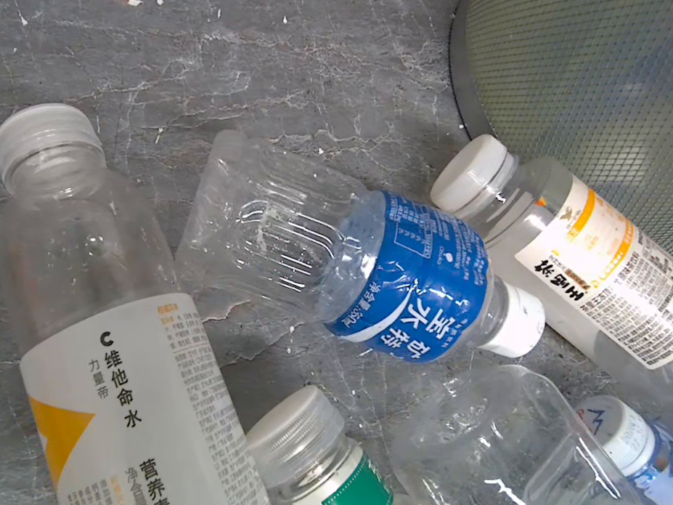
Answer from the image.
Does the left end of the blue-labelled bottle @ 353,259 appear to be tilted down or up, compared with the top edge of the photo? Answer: up
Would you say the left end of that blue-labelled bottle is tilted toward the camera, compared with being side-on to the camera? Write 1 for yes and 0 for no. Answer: 1
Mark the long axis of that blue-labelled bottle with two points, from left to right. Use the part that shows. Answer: 195,195 and 540,334
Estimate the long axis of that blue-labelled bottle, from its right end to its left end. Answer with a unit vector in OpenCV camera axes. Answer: (-0.89, -0.35, -0.29)
